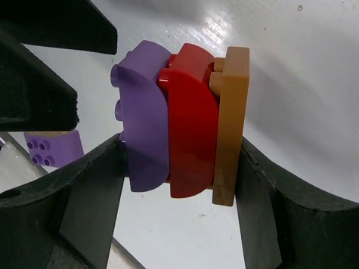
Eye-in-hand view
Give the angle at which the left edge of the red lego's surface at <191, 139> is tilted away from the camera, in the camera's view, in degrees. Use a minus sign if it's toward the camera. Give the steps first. Normal (right, down, forward): x=-0.20, y=0.56, z=-0.81
Result: 11
